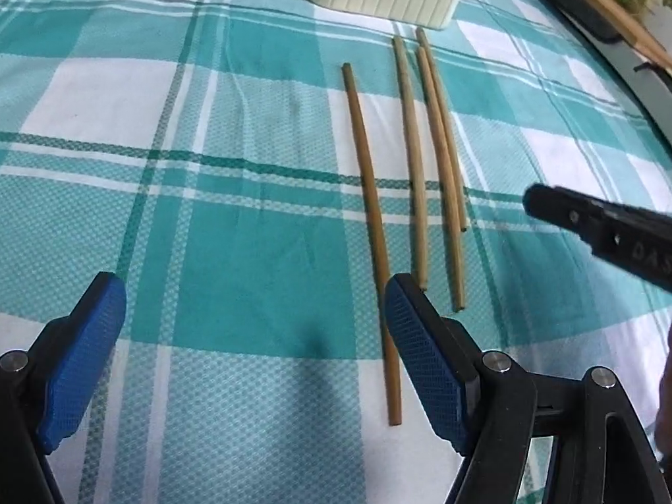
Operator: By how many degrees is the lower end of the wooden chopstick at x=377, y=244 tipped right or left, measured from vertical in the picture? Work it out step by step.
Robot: Ends: lower x=393, y=425; upper x=345, y=64
Result: 8 degrees right
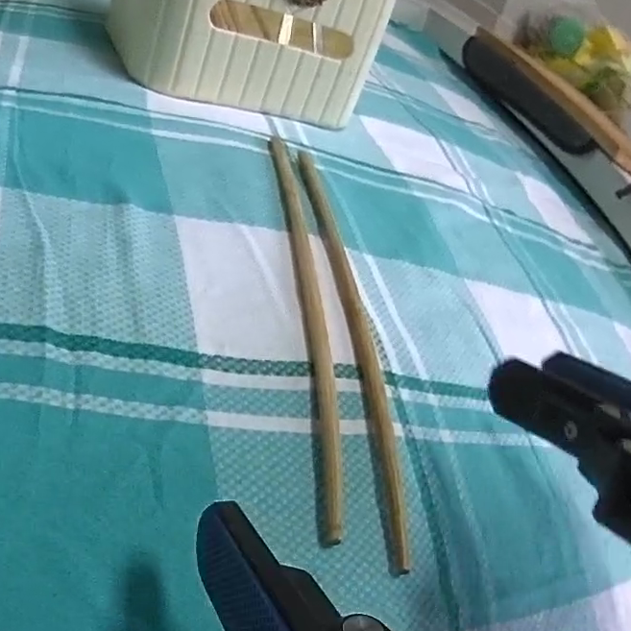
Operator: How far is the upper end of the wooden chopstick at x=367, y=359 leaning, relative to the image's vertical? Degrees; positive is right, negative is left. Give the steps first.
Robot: Ends: upper x=300, y=151; lower x=403, y=573
Result: -14
